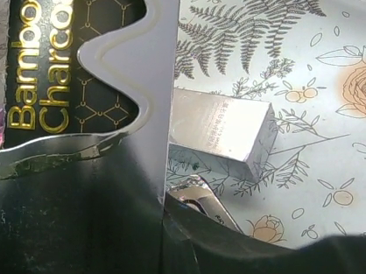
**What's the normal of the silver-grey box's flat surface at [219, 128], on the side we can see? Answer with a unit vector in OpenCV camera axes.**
x=-0.30, y=-0.42, z=-0.86

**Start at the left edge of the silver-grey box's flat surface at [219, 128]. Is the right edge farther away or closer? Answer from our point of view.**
Closer.

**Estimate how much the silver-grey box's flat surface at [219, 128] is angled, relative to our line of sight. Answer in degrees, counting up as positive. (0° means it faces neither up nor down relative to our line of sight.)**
27

